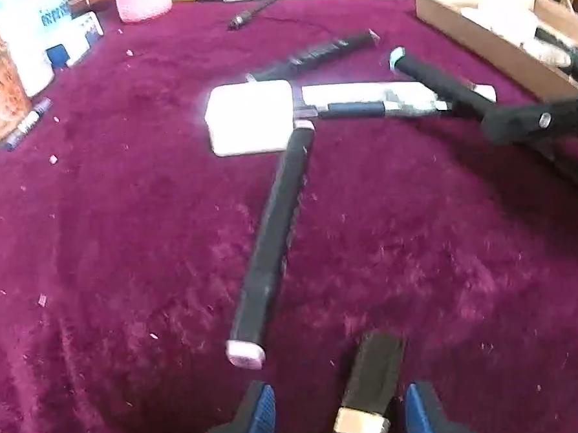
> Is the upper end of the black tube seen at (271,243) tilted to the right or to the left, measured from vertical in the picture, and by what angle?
16 degrees to the right.
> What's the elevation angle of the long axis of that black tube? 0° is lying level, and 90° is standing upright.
0 degrees.
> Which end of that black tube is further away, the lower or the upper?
The upper end.
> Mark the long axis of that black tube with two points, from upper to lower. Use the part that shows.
(308,122) and (239,366)
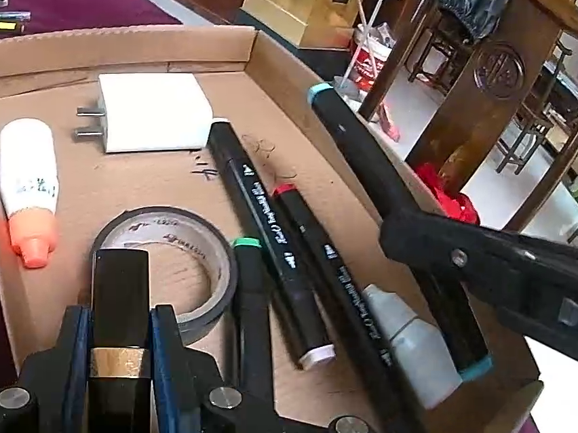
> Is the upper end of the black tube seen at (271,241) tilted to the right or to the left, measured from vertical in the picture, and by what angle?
25 degrees to the left.
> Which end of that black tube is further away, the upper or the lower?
The upper end.
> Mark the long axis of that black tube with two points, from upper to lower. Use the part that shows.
(212,122) and (321,362)
